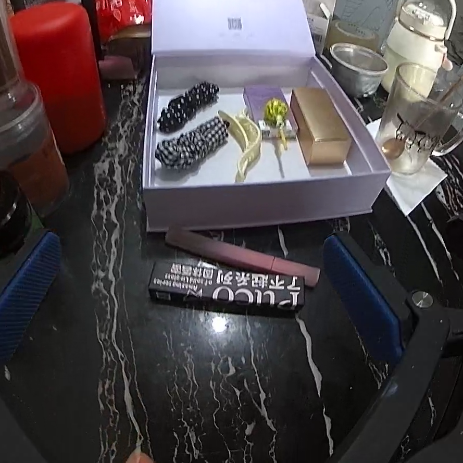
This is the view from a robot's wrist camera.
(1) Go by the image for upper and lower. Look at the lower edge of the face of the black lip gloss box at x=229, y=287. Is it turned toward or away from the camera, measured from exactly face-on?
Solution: toward
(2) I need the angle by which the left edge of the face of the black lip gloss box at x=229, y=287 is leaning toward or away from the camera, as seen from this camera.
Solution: 6° toward
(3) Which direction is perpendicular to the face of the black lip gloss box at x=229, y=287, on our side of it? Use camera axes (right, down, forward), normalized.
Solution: [0.09, -0.52, -0.85]
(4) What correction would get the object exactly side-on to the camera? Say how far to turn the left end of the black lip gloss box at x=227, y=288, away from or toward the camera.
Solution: turn it 2° away from the camera
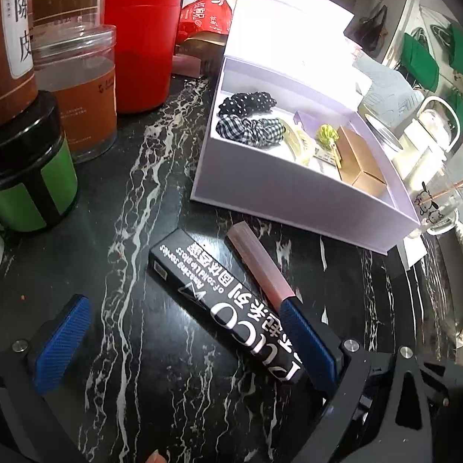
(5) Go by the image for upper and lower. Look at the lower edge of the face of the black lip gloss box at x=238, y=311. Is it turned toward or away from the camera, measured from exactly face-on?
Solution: toward
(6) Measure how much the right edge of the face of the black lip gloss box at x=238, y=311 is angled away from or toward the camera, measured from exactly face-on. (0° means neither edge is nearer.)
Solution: 23° away
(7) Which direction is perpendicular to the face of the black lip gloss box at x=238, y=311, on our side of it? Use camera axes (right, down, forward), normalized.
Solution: [0.34, -0.50, -0.80]
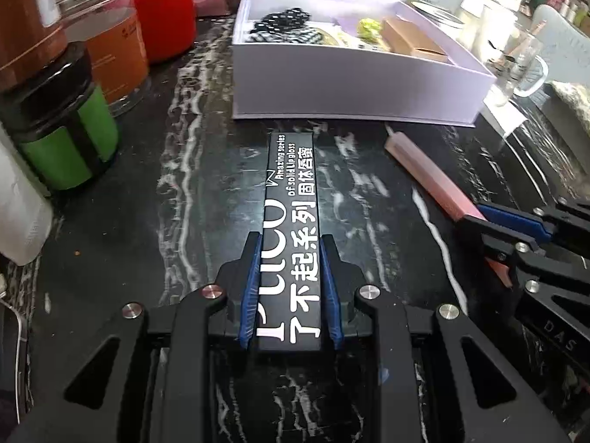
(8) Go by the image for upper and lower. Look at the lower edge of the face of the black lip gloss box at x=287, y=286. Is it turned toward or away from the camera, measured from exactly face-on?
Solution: toward
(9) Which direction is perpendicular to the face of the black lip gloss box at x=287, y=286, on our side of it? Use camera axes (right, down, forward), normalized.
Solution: [0.03, -0.46, -0.89]
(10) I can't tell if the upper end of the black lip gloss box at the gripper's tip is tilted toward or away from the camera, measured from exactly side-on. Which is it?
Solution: away
